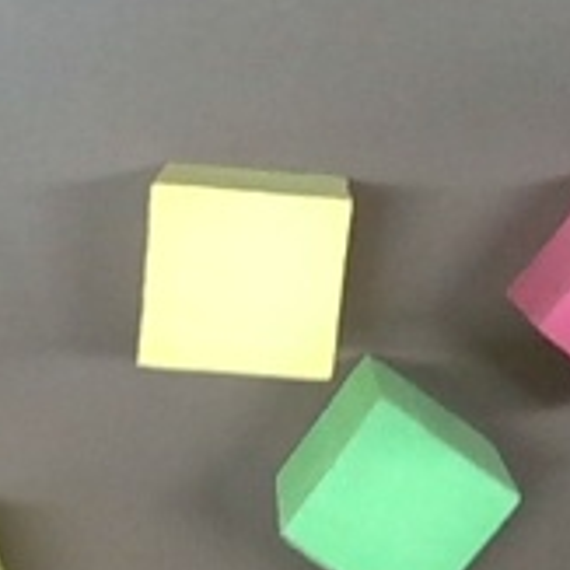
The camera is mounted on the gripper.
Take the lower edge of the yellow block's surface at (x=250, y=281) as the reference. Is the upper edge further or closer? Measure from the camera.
Closer
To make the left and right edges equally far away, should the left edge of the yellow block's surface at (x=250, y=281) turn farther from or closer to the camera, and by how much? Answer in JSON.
{"turn": "none", "degrees": 0}
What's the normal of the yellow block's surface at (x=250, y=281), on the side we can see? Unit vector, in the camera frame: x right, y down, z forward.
(0.03, 0.20, -0.98)
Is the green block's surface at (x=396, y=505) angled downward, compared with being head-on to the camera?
Yes
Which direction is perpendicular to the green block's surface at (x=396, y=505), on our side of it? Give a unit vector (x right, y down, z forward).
(0.01, 0.17, -0.99)
